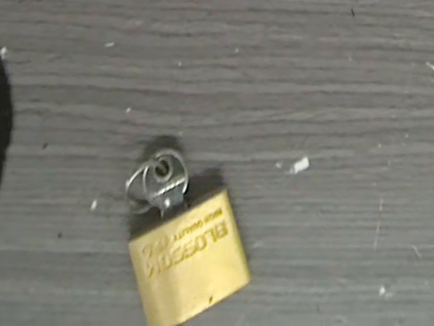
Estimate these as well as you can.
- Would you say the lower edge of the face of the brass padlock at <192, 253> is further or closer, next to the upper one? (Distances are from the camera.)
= further
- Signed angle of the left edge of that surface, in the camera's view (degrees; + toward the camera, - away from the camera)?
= 1
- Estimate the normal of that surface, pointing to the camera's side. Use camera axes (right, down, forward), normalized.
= (0.04, 0.15, -0.99)
